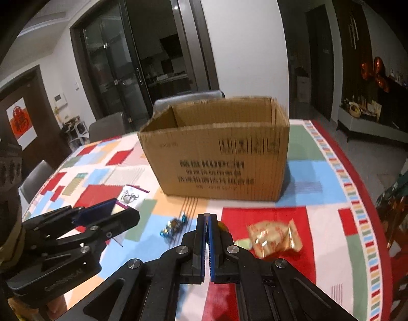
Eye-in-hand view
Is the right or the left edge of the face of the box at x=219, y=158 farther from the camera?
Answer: the left edge
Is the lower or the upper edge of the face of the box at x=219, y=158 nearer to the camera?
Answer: the upper edge
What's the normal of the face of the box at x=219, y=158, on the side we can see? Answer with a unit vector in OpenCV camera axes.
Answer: (-0.25, 0.61, -0.75)
